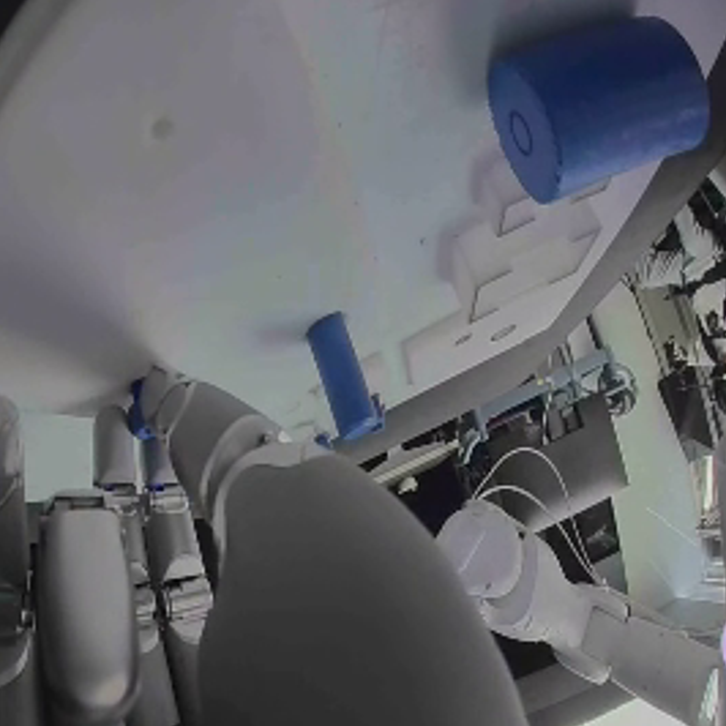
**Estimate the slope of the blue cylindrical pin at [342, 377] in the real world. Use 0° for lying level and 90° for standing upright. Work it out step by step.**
Ends: upper [322, 318]; lower [361, 436]
Axis, lower to upper (right, down, forward): [-0.37, -0.88, 0.30]
Up: [0.42, 0.87, -0.27]
Result: 87°.

